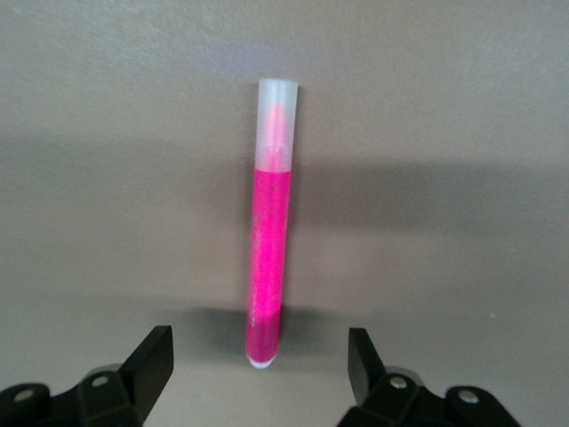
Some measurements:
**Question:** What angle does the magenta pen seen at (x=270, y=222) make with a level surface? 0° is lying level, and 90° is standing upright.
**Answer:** 2°

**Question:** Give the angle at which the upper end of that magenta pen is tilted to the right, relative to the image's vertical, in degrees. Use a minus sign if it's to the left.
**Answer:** 4

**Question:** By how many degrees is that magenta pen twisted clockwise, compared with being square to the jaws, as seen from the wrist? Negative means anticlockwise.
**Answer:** 5

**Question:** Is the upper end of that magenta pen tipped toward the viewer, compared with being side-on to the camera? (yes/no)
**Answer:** yes

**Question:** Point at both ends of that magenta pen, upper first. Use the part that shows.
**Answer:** (x=280, y=79) and (x=259, y=367)

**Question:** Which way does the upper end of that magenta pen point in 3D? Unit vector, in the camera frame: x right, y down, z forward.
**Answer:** x=0.08, y=-0.96, z=-0.25

